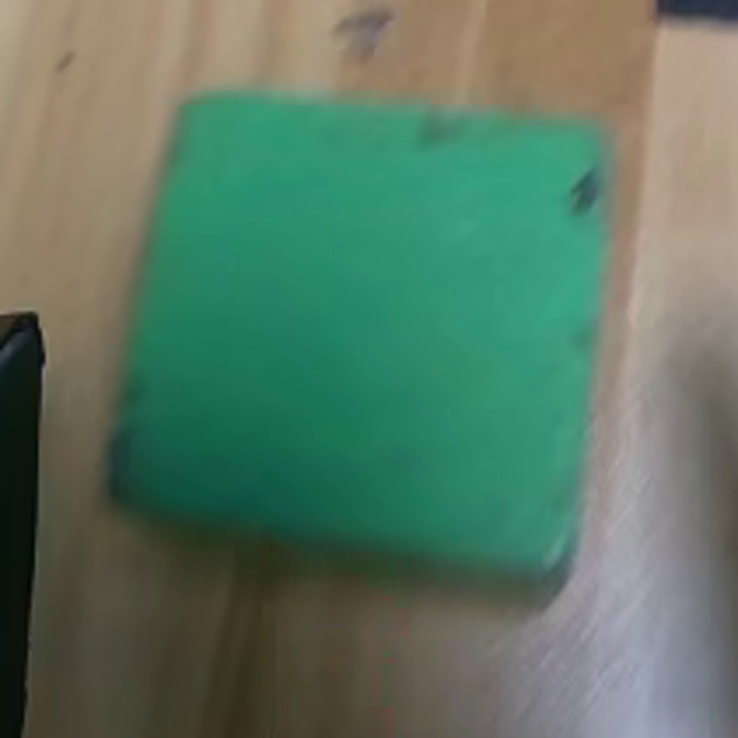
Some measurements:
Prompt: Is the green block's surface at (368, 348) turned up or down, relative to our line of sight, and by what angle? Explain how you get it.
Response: Normal (right, down, forward): (-0.07, -0.23, -0.97)
Result: 14 degrees up.

